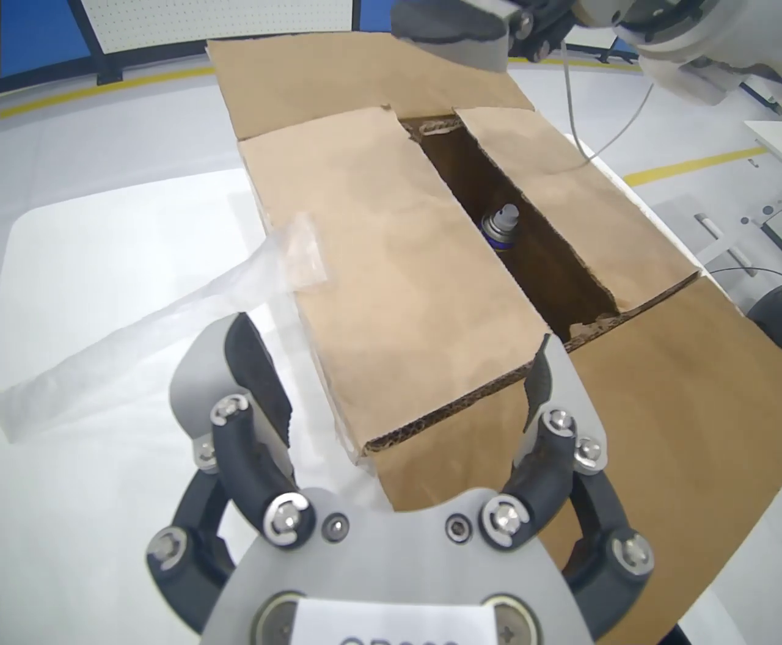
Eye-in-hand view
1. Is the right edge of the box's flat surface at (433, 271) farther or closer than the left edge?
farther
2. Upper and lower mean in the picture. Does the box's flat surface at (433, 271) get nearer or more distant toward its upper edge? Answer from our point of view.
more distant
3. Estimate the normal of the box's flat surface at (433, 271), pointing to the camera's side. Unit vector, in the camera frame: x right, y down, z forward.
x=0.14, y=-0.43, z=-0.89
